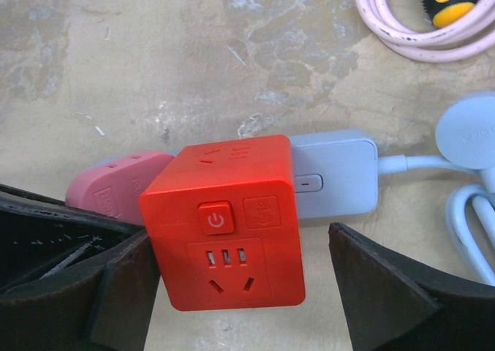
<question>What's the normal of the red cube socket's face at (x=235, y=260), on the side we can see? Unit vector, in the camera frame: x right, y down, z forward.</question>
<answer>x=-0.10, y=0.36, z=-0.93</answer>
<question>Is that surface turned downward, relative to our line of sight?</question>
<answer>Yes.</answer>
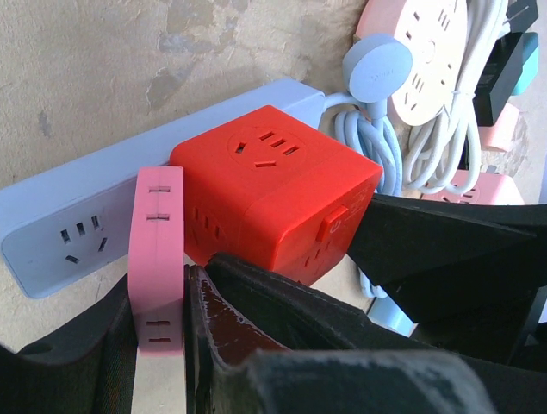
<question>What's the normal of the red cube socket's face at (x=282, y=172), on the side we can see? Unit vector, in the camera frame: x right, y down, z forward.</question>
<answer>x=0.15, y=-0.69, z=-0.71</answer>
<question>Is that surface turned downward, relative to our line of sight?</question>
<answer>No.</answer>
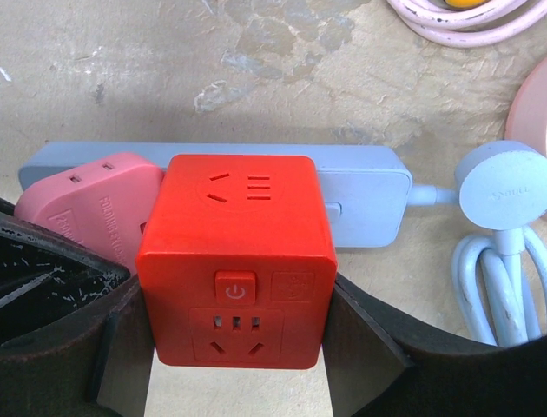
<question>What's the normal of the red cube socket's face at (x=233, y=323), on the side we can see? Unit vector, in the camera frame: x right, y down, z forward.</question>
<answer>x=0.05, y=0.54, z=-0.84</answer>
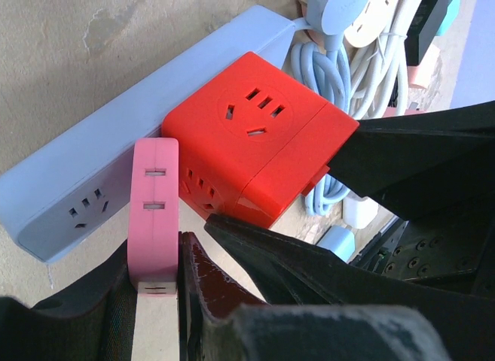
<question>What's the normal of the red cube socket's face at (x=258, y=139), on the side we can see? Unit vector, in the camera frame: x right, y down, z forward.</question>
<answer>x=0.19, y=-0.46, z=-0.87</answer>
